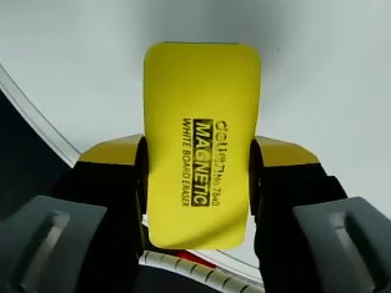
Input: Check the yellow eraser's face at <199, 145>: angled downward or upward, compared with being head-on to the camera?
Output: downward
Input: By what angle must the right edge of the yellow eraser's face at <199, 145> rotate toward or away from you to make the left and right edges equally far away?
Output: turn it 1° toward me
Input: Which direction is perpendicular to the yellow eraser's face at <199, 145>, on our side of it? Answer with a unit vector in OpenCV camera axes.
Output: (0.00, 0.35, -0.94)
